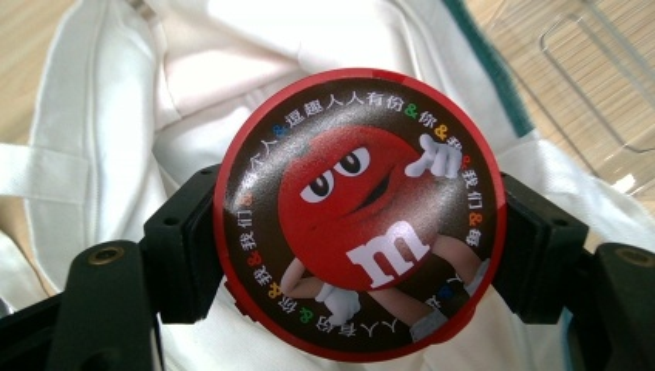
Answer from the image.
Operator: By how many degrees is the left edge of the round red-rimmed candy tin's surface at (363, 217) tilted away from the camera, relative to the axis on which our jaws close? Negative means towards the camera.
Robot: 0
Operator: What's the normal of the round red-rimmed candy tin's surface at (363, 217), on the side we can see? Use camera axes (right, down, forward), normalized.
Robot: x=0.00, y=0.02, z=-1.00
